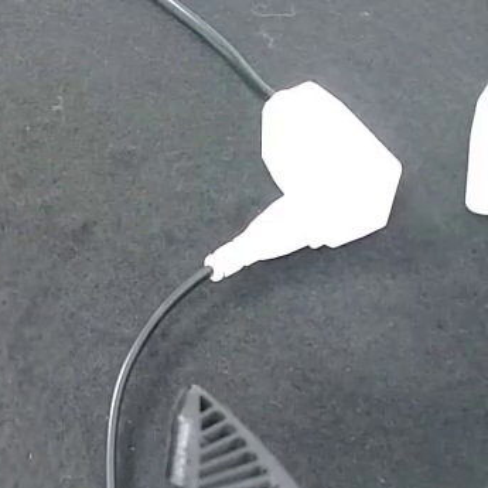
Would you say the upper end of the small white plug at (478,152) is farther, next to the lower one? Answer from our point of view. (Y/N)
Y
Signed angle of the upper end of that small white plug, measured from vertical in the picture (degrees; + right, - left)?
3
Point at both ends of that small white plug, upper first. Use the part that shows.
(482,88) and (475,214)
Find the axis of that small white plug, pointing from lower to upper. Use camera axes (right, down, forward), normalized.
x=0.16, y=-0.84, z=0.52
